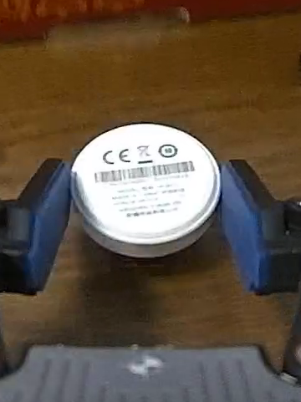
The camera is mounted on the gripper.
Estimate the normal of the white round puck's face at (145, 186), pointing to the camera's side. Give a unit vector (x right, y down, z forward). [-0.04, -0.62, -0.78]
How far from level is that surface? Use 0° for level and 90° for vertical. 4°
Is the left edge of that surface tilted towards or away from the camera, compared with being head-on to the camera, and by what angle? away from the camera by 3°
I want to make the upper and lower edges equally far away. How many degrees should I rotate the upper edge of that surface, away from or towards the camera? turn it towards the camera by 40°
